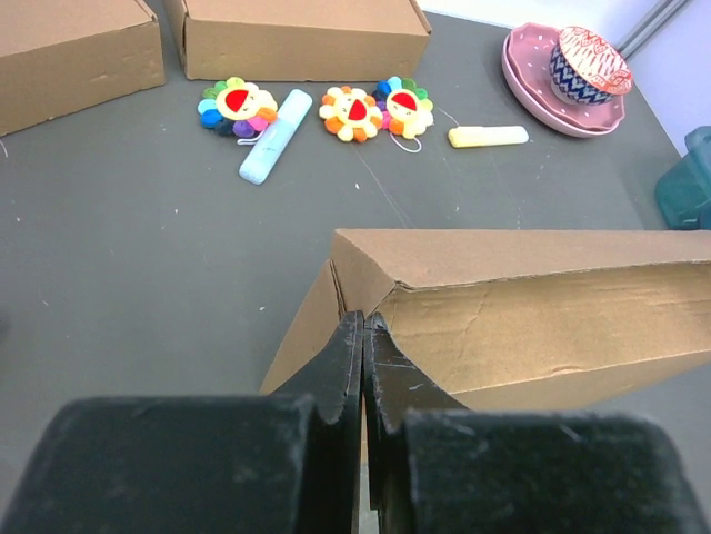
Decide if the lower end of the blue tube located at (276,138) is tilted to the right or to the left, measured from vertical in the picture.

left

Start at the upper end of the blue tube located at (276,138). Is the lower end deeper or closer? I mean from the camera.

closer

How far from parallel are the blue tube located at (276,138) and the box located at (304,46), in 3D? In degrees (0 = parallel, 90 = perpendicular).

47 deg

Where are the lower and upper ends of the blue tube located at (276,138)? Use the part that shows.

(247,181) and (305,93)

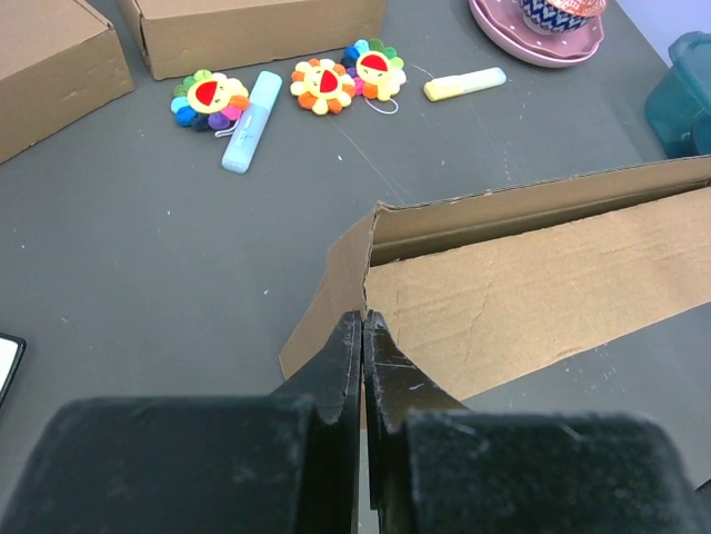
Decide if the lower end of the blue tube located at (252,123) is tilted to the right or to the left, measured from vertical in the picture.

left

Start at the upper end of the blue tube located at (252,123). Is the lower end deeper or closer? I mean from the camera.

closer

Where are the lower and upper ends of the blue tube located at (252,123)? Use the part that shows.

(231,172) and (273,73)

